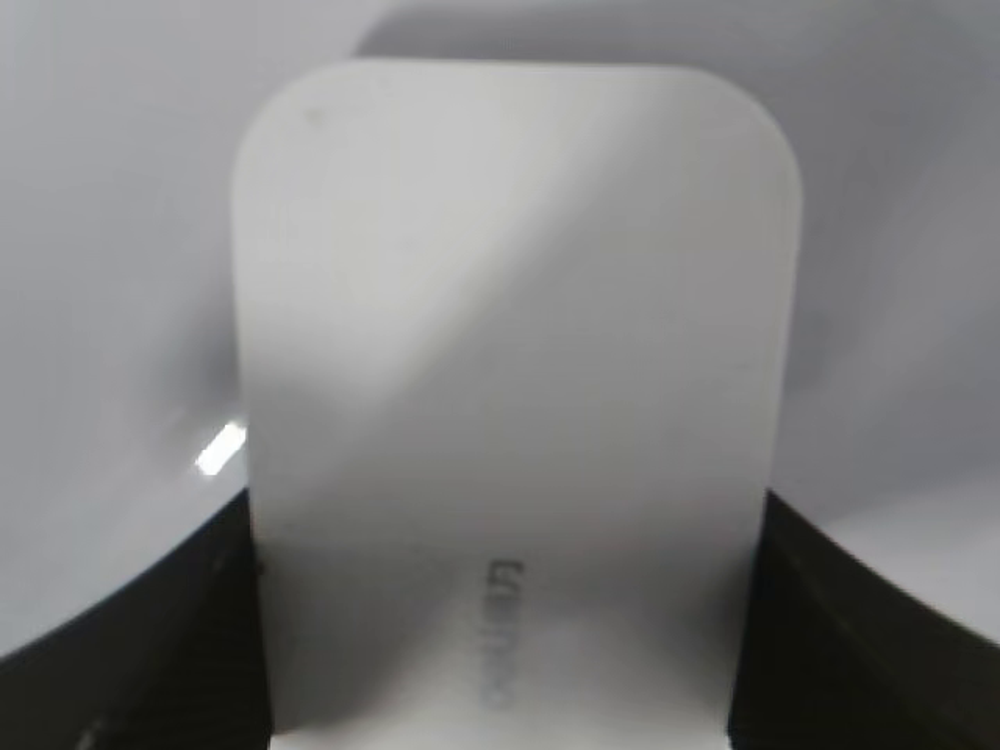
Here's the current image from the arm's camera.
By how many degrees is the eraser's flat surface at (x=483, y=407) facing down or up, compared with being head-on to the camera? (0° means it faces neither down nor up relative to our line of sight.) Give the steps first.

Normal (right, down, forward): (-0.03, 0.27, -0.96)
Result: 18 deg down

